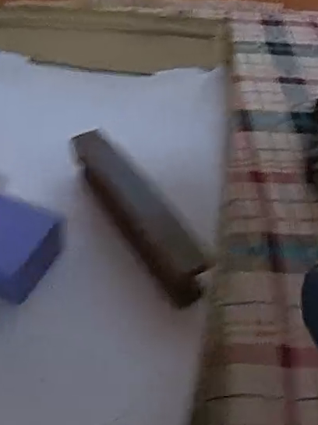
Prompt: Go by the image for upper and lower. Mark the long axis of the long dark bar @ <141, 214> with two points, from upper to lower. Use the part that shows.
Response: <79, 132> and <204, 295>

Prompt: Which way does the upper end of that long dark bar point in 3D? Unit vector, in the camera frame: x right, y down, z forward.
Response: [-0.53, -0.66, 0.53]

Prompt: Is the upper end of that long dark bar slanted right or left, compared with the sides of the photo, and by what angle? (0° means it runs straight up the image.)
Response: left by 38°

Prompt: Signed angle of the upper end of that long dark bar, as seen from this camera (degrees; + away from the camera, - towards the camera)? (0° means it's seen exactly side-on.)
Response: 35

